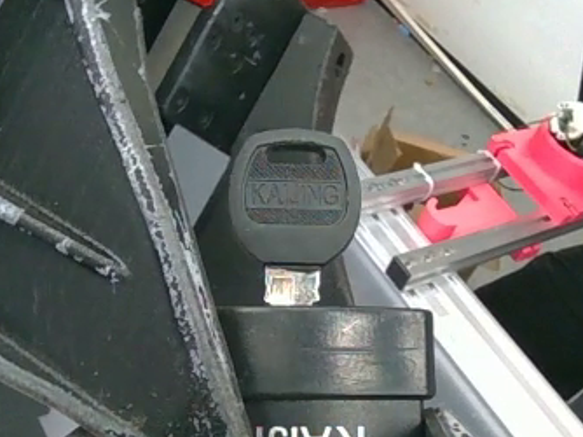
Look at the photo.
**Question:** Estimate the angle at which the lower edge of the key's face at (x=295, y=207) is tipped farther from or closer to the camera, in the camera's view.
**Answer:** 15° closer.

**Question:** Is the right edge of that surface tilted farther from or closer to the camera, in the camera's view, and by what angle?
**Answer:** 3° closer.

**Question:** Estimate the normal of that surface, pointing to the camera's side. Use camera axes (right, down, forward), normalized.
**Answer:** (-0.06, -0.24, -0.97)

